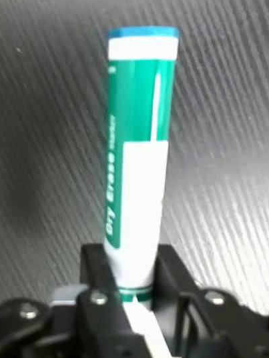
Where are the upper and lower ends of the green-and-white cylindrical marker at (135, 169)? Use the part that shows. (145, 27) and (126, 301)
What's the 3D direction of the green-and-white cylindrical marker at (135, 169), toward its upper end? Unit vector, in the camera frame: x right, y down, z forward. x=0.05, y=-0.95, z=-0.30
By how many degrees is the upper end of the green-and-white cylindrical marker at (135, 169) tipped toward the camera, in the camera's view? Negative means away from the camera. 18
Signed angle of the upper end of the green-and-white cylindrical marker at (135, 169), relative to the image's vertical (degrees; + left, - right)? -4
